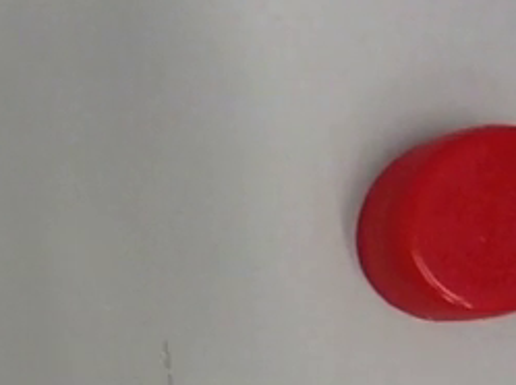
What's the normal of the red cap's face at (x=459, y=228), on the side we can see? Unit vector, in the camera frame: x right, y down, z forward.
(0.27, -0.15, -0.95)
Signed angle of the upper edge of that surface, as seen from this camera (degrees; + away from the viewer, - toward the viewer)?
6
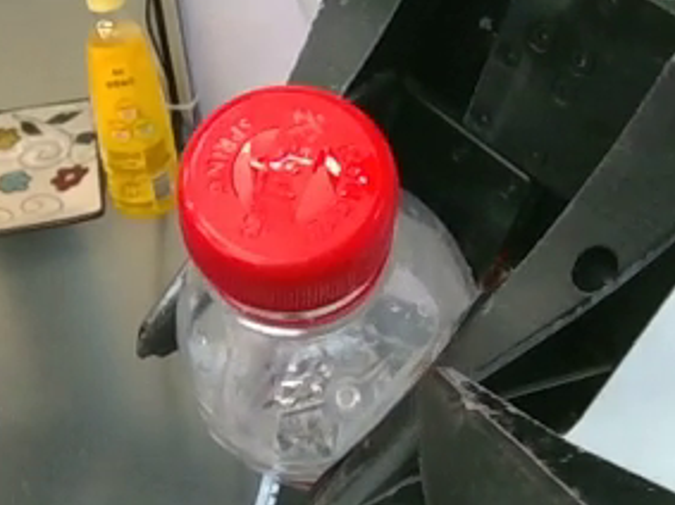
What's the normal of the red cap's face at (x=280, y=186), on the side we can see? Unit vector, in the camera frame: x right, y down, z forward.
(-0.13, -0.39, -0.91)
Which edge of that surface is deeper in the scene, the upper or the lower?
The upper edge
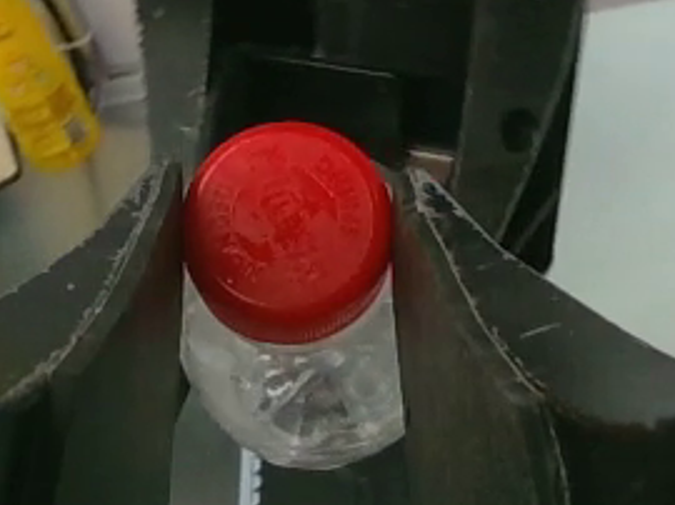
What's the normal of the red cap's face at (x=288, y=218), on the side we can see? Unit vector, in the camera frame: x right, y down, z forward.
(0.00, -0.20, -0.98)
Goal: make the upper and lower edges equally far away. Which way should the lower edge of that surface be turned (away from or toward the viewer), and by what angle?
Turn it away from the viewer by 13°
